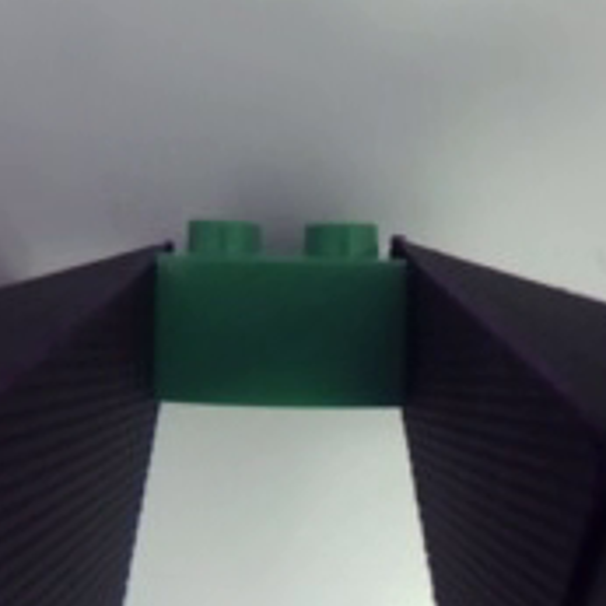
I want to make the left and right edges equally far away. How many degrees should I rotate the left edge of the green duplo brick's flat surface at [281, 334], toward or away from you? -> turn it toward me by 3°
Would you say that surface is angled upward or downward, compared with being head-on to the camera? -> down
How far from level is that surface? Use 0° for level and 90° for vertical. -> 11°
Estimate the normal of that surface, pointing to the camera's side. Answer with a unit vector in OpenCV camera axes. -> [-0.02, 0.28, -0.96]
